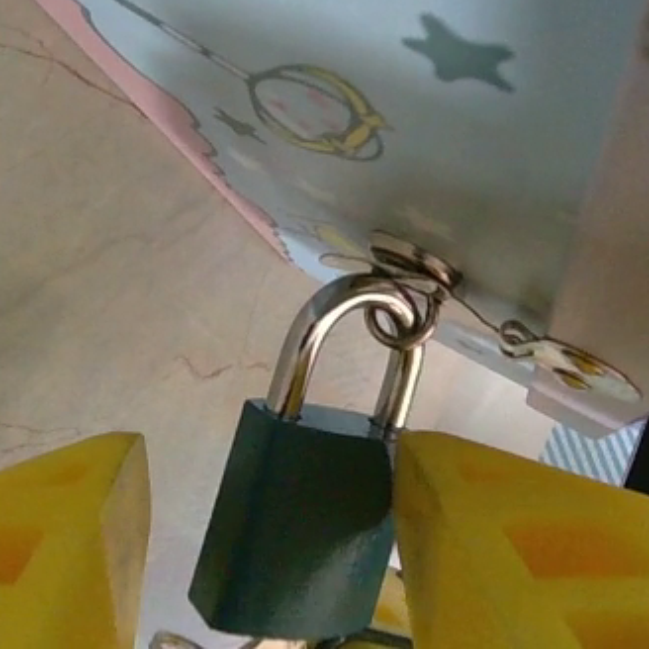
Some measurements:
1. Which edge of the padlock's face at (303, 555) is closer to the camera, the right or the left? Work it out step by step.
Normal (right, down, forward): [0.43, 0.25, -0.87]
Result: Left
